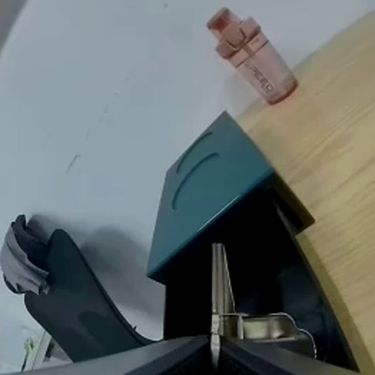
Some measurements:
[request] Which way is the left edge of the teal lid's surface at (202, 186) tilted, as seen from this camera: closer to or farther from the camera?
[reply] farther
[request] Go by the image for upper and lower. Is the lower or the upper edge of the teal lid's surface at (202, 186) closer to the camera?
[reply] lower
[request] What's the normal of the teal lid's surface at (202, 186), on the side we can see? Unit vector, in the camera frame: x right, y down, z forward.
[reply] [-0.75, -0.59, -0.30]
